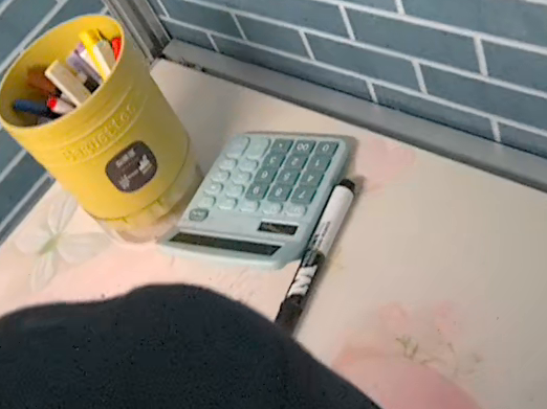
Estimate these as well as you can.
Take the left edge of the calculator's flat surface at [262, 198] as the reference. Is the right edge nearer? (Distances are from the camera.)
yes

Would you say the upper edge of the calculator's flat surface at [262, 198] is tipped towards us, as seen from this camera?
no

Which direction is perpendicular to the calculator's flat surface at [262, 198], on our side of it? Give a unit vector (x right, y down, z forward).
(-0.36, -0.62, -0.70)

